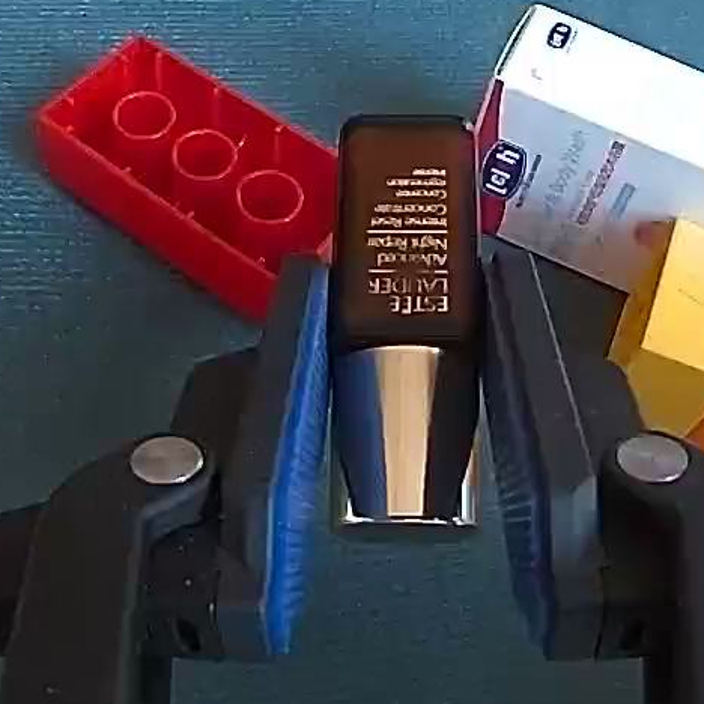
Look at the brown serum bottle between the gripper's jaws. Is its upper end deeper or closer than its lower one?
Deeper

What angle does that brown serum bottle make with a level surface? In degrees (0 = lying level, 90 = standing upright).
13°

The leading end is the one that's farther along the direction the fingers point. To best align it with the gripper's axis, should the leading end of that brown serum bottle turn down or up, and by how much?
Turn it down by 40°

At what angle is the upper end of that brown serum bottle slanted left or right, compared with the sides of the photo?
Right by 1°

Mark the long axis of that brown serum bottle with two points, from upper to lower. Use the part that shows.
x=410, y=115 and x=401, y=536

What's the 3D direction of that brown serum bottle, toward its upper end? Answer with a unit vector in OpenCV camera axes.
[0.04, -0.96, 0.27]

